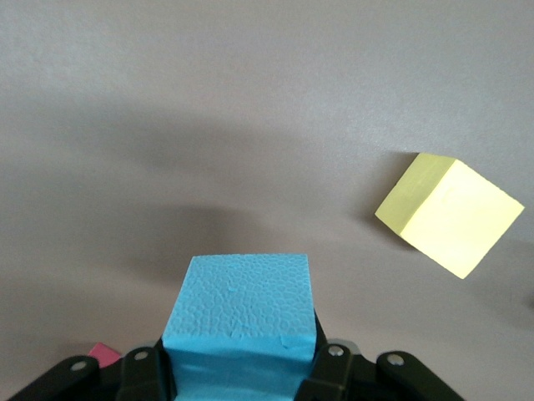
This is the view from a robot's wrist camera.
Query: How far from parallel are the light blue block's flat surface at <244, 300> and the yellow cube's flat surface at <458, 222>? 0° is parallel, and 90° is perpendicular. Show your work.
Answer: Normal (right, down, forward): x=-0.03, y=-0.93, z=-0.36
Other normal: x=-0.07, y=0.21, z=-0.97
Result: 81 deg.
